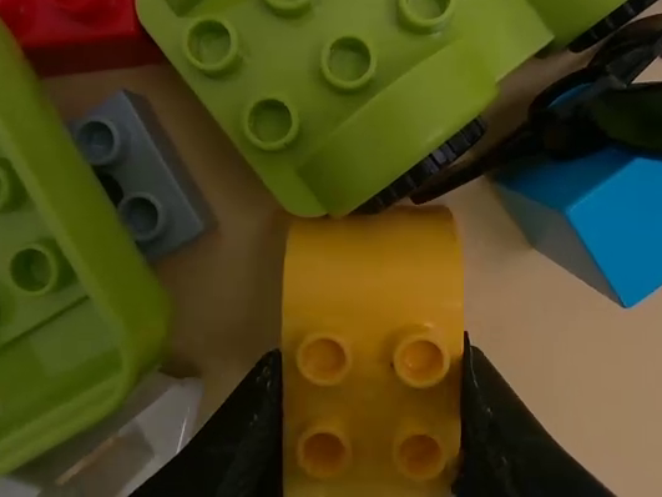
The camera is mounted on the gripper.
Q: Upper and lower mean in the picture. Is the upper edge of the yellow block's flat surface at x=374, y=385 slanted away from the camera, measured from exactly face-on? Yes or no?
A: no
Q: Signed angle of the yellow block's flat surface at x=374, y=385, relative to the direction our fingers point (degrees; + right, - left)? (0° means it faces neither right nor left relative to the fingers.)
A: -2
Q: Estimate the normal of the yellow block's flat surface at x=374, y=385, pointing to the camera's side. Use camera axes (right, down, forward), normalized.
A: (-0.08, 0.10, -0.99)
